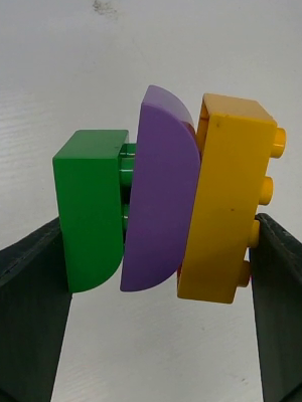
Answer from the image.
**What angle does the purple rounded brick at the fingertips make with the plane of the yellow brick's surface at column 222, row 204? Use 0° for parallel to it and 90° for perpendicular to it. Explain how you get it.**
Ends: upper column 174, row 88; lower column 150, row 293
Axis, lower to upper (right, down, forward): x=0.09, y=-0.91, z=-0.40
Other normal: x=-0.06, y=0.42, z=-0.91
Result: 1 deg

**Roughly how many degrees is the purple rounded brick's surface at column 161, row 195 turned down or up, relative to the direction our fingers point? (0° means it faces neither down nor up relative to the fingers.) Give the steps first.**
Normal (right, down, forward): x=-0.05, y=0.40, z=-0.91
Fingers: x=0.04, y=-0.81, z=0.59
Result: up by 30 deg

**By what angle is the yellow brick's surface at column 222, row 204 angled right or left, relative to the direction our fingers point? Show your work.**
Normal (right, down, forward): x=-0.06, y=0.42, z=-0.91
Fingers: x=0.04, y=-0.81, z=0.59
Result: 0 deg

